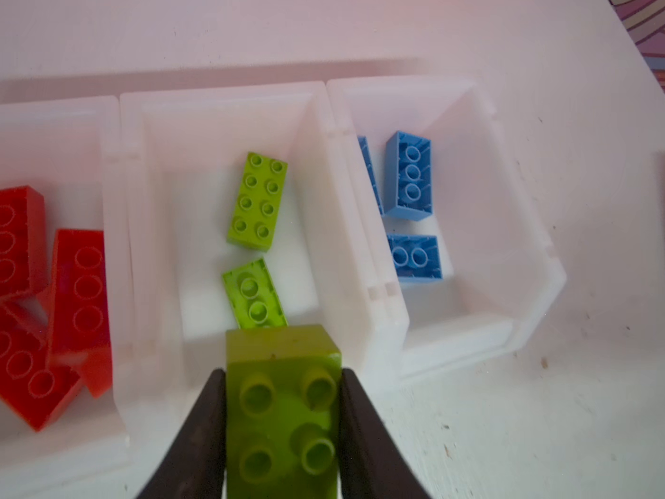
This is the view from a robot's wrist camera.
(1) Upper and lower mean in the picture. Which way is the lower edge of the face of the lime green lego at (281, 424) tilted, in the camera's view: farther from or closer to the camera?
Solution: farther
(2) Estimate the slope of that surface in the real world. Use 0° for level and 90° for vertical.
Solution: 19 degrees
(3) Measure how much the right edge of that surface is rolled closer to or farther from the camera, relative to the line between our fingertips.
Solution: 6 degrees farther
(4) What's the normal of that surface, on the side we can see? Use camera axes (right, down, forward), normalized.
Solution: (0.27, 0.13, -0.95)
